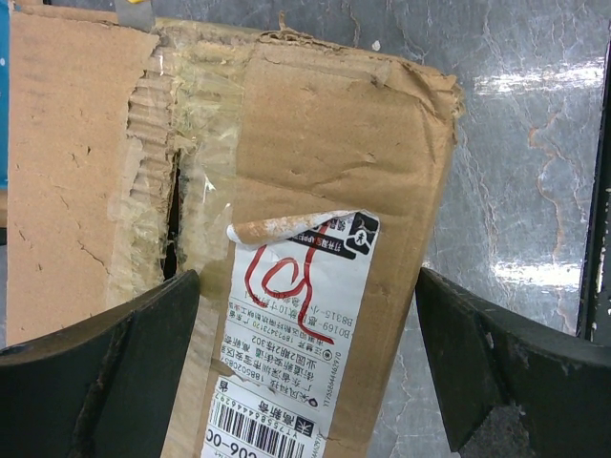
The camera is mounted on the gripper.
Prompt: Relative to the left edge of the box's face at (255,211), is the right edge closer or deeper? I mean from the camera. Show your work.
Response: Normal (right, down, forward): x=-0.32, y=0.16, z=-0.93
Result: closer

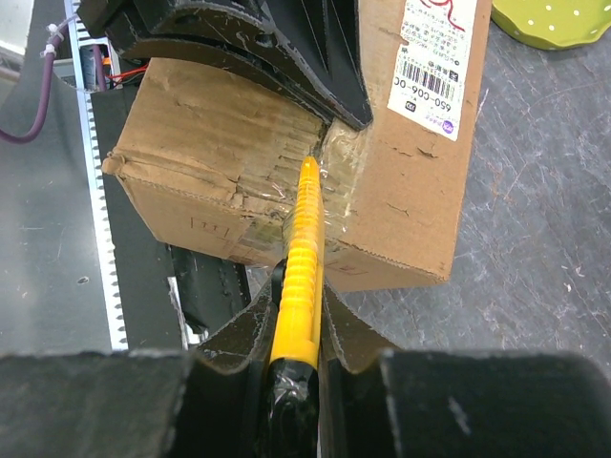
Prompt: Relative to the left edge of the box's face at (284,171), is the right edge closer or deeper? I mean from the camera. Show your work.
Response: Normal (right, down, forward): x=0.26, y=-0.19, z=-0.95
Result: deeper

